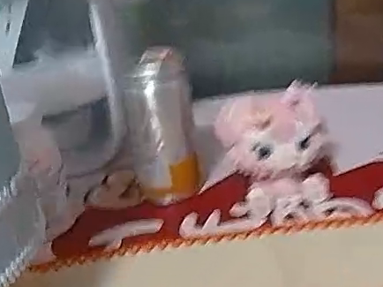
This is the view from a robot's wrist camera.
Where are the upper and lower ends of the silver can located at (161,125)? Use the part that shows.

(154,47) and (169,204)

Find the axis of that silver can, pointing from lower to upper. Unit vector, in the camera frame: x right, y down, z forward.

x=-0.07, y=-0.93, z=-0.36

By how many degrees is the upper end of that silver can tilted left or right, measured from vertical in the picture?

5 deg left

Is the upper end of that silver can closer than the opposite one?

yes

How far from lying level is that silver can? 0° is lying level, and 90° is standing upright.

84 deg

